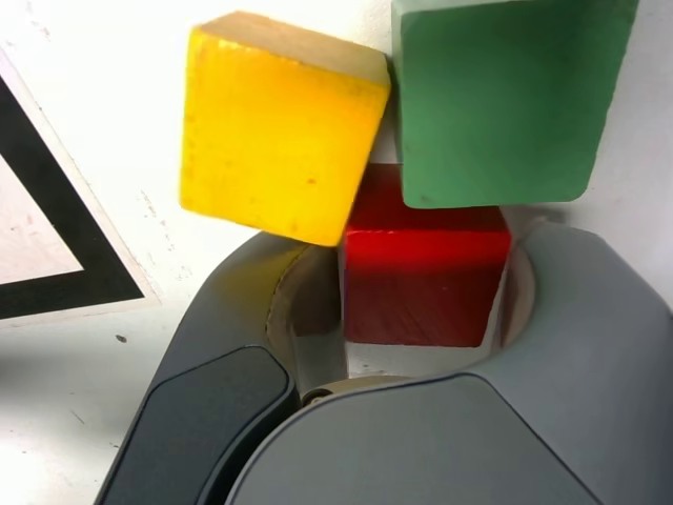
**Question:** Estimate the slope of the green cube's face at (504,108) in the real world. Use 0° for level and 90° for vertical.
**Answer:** 2°

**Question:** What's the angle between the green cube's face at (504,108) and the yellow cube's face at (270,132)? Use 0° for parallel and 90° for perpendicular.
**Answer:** 3°

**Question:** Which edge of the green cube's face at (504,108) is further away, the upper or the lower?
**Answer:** the lower edge

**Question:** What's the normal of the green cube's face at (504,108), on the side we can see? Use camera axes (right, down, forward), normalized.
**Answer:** [-0.10, 0.56, -0.82]

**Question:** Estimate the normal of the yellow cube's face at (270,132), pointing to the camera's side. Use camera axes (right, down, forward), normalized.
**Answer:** [-0.06, 0.54, -0.84]

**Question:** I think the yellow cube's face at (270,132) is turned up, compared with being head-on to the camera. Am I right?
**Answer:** no

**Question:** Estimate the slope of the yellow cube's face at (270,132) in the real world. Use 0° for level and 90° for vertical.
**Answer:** 2°

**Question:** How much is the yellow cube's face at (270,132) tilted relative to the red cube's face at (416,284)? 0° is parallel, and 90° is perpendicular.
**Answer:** 3°

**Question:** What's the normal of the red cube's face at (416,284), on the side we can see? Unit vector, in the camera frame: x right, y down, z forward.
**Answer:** [-0.08, 0.51, -0.86]

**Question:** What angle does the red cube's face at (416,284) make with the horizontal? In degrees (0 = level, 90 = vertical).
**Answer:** 4°

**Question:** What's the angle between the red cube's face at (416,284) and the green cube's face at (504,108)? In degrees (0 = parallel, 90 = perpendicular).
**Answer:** 4°

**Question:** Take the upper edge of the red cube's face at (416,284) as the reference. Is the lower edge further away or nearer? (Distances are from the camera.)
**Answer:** further away

